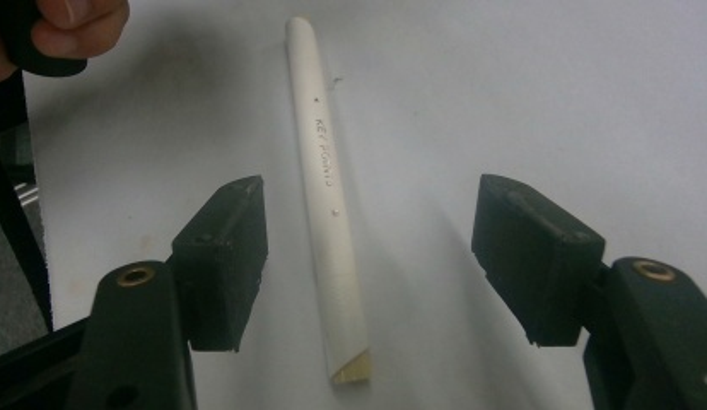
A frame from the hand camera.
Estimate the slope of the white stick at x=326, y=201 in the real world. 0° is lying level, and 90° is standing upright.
1°.
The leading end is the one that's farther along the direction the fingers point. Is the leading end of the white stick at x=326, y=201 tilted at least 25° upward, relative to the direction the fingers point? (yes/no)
Yes.
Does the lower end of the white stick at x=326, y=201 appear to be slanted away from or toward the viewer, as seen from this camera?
Toward.
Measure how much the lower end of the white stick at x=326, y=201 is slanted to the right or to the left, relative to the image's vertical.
Right by 8°.
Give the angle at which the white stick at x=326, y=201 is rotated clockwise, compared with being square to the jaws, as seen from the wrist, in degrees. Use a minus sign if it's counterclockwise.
-11
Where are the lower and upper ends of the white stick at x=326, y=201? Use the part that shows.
x=351, y=381 and x=301, y=17
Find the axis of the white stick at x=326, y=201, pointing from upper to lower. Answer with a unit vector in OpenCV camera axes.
(0.15, 0.88, -0.45)
